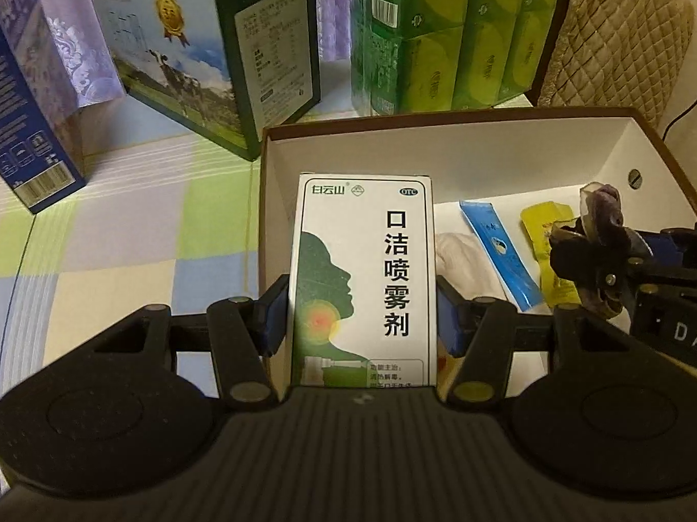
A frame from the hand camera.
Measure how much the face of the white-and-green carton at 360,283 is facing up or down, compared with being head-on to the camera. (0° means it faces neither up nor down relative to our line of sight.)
Up by 12°
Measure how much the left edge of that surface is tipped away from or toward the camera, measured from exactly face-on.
Away from the camera by 1°
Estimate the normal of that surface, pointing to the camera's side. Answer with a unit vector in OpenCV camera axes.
x=-0.04, y=-0.26, z=-0.96
